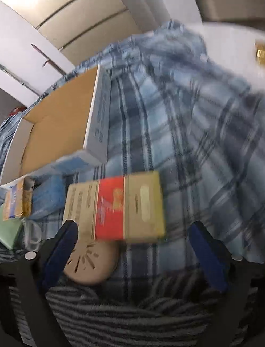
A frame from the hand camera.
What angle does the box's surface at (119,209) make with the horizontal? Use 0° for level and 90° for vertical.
14°
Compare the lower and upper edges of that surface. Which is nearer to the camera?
lower
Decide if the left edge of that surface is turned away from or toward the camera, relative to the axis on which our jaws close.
away
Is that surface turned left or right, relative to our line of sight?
left
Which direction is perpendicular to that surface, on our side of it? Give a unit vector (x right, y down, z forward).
[-0.24, -0.50, -0.83]
